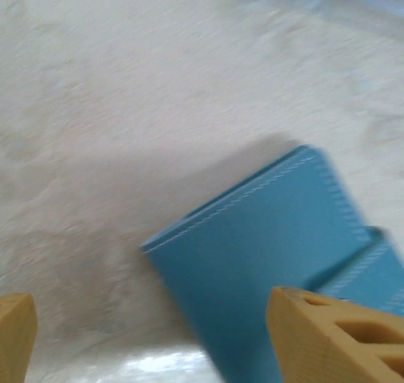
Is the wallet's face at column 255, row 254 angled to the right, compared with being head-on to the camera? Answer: Yep
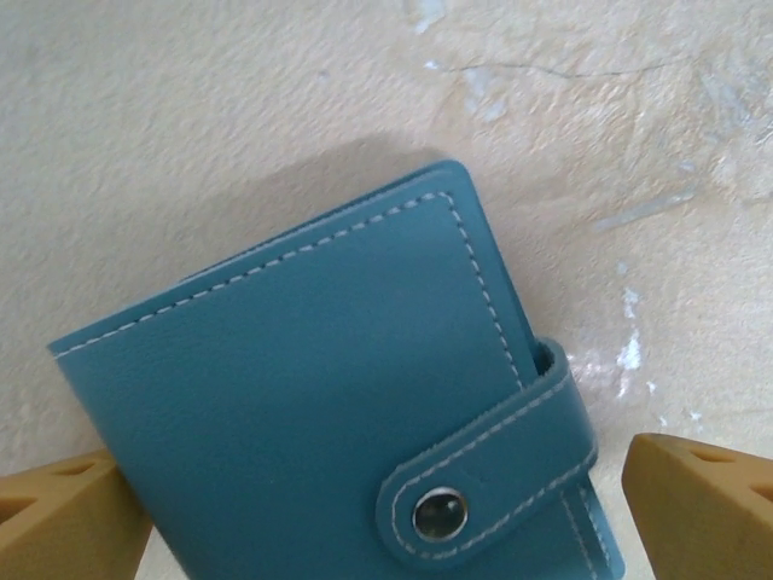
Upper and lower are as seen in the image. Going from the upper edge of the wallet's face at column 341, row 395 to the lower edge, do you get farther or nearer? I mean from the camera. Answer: Farther
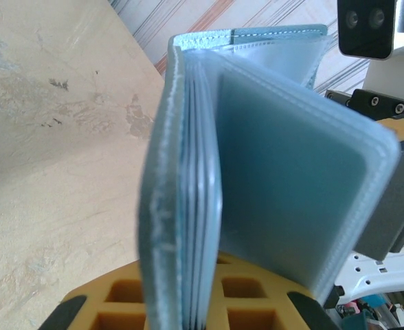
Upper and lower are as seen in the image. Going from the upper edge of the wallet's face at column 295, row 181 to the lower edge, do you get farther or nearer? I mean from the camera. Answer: Farther
